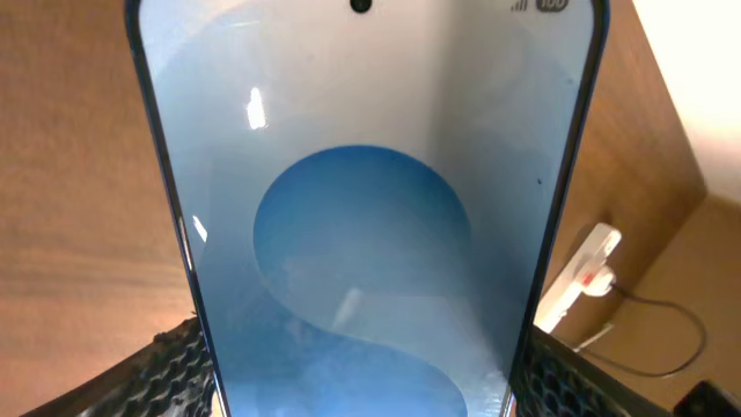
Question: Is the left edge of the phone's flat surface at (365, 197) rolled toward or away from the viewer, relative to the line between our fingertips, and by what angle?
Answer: 1 deg away from the viewer.

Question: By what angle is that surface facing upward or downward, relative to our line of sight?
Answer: 21 deg downward.

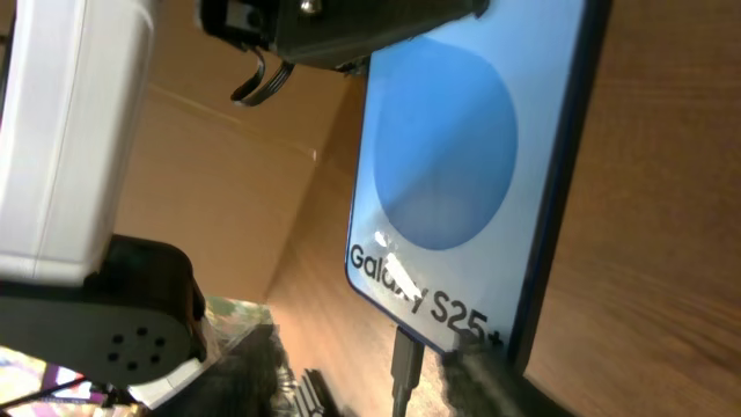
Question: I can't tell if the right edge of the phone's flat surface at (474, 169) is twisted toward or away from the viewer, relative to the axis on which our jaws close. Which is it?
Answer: Toward the viewer.

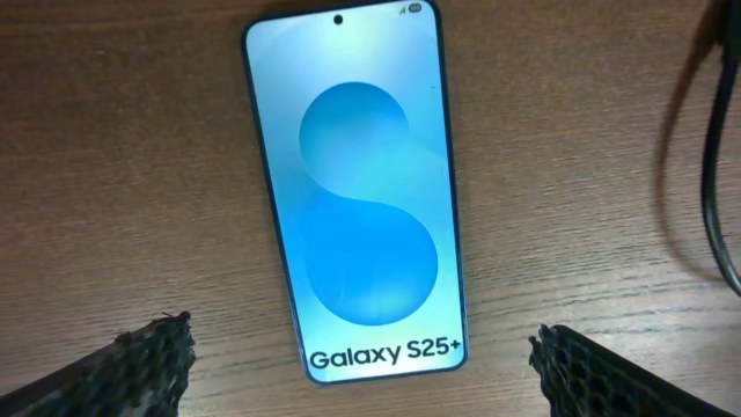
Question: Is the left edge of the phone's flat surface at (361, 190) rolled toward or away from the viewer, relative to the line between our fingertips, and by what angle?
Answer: 1 deg toward the viewer.

